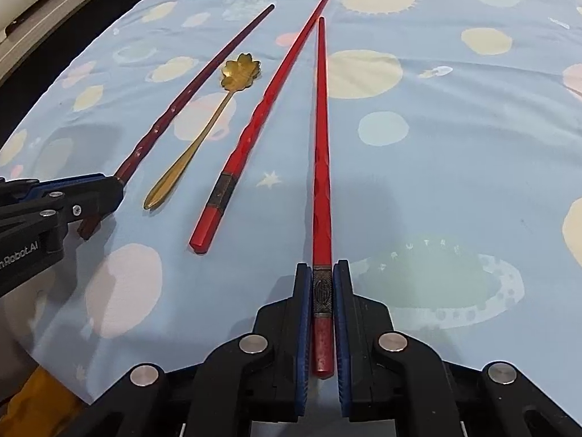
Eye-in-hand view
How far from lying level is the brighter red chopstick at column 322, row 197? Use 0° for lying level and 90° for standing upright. 3 deg
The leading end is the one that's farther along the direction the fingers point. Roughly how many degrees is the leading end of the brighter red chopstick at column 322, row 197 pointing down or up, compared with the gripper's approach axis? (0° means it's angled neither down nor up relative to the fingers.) 36 deg up
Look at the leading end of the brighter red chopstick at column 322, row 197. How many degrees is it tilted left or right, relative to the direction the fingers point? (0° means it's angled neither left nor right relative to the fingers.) 1 deg left
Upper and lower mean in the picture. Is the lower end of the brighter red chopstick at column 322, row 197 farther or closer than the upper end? closer
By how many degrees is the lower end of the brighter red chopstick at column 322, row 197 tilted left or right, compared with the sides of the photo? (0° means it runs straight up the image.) 0 deg
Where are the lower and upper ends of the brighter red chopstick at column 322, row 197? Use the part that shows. column 323, row 378 and column 321, row 17
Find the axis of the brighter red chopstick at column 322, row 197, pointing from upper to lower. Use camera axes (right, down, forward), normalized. (-0.05, 0.82, -0.56)
